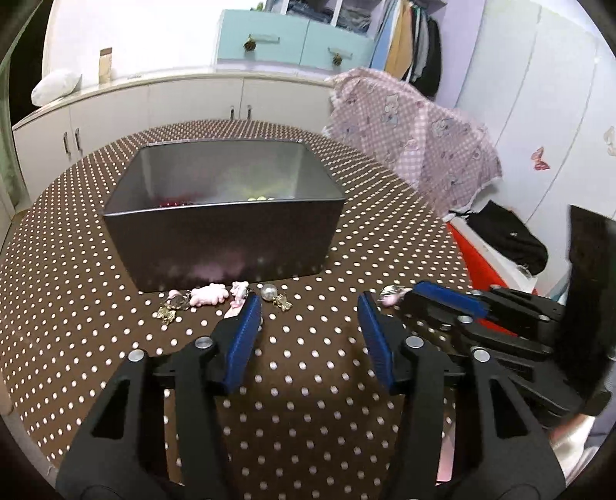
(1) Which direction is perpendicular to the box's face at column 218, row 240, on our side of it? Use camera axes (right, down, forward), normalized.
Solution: x=0.32, y=0.71, z=-0.63
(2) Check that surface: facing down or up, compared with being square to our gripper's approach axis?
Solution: Down
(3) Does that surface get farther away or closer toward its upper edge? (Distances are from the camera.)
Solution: Closer
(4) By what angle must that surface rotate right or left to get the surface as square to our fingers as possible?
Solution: Turn it 21 degrees left
